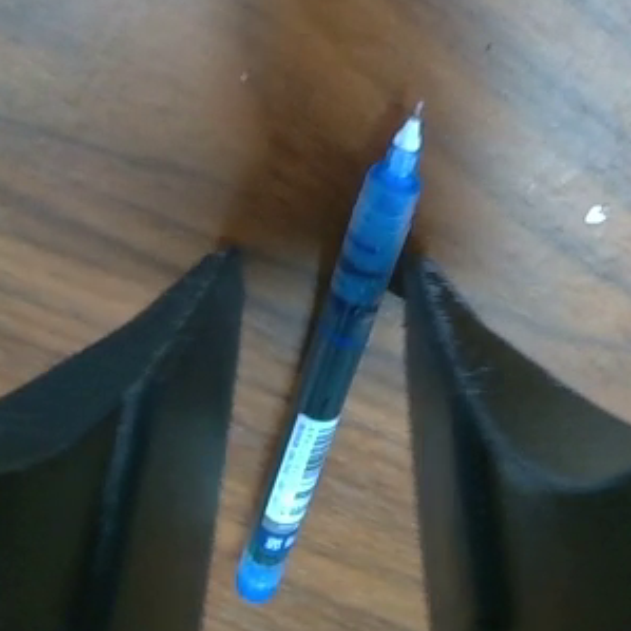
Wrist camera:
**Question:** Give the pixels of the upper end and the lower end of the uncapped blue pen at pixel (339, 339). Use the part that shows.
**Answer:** (414, 107) and (255, 604)

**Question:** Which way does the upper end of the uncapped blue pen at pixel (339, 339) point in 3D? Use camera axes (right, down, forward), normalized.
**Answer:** [0.23, -0.78, -0.58]

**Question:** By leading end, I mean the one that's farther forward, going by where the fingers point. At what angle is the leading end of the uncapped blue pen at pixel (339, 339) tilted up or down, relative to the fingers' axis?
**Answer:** Up by 66°.

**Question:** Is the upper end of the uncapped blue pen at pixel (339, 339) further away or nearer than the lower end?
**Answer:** Nearer.

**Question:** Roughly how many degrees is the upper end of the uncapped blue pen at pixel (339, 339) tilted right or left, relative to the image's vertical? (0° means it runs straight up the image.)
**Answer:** Right by 18°.

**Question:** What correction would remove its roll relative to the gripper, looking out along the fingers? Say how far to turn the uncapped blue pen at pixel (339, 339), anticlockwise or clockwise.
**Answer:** Turn it anticlockwise by 16°.

